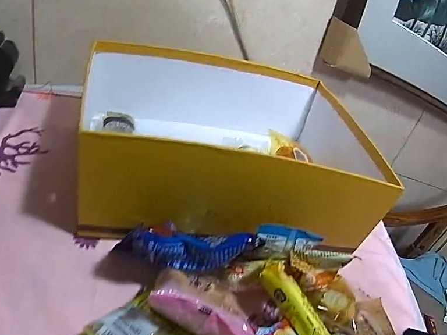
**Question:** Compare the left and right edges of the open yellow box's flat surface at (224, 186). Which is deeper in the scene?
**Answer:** Right

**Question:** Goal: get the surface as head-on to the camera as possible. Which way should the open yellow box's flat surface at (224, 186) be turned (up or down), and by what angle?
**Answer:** Turn it 43 deg up

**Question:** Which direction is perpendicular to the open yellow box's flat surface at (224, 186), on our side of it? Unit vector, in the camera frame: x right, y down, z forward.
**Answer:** (0.18, 0.64, -0.75)

